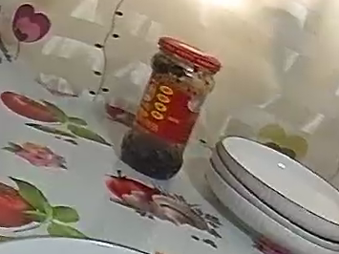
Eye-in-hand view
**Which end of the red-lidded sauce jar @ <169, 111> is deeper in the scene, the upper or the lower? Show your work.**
Ends: upper <193, 47>; lower <144, 174>
Axis, lower to upper (right, down, forward): (0.39, -0.89, -0.23)
Result: lower

